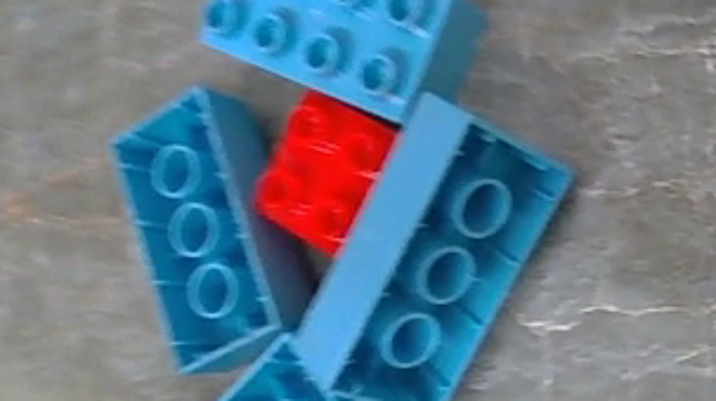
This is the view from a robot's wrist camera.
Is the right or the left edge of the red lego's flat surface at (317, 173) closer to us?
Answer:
right
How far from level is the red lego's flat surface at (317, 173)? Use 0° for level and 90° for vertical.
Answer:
3 deg
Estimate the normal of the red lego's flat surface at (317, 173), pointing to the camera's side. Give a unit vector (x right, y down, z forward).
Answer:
(-0.49, -0.19, -0.85)
